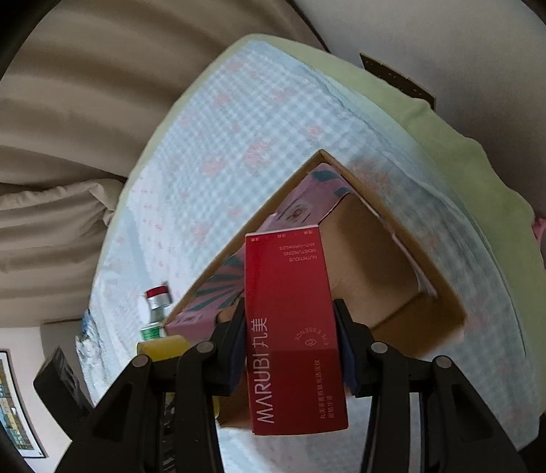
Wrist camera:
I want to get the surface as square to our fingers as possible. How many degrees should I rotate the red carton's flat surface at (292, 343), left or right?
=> turn it 9 deg right
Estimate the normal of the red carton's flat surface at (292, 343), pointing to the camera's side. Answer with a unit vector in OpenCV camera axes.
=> (-0.17, -0.53, -0.83)
